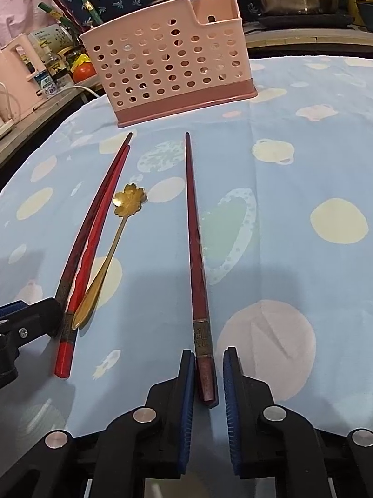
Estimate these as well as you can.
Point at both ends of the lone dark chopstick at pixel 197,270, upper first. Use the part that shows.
186,132 and 209,408
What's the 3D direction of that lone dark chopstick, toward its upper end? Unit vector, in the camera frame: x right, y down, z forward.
x=-0.04, y=-0.73, z=0.68
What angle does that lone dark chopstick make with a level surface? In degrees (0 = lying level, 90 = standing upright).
0°
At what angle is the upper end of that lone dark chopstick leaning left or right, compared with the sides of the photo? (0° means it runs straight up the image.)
Left by 5°
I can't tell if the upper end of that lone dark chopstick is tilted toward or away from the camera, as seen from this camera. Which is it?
Away
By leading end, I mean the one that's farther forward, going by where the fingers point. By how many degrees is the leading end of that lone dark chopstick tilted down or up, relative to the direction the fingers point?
Up by 40°
